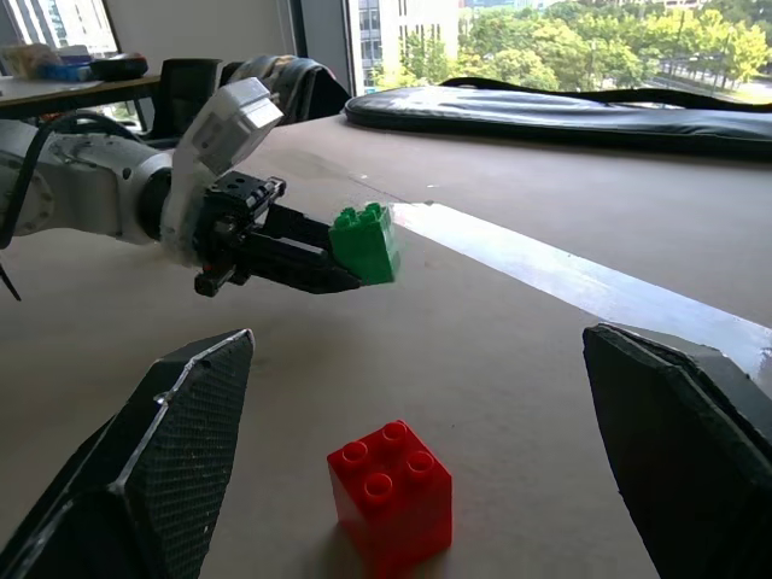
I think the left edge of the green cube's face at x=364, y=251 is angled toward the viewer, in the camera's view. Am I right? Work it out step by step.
Normal (right, down, forward): [-0.13, 0.61, -0.79]
Result: No.

